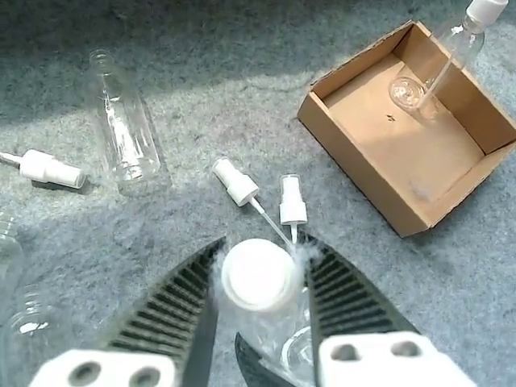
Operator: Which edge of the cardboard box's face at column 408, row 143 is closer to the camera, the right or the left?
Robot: left
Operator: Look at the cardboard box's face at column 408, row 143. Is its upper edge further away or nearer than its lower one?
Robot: further away
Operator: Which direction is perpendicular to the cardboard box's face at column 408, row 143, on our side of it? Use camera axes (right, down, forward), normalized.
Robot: [0.18, -0.29, -0.94]
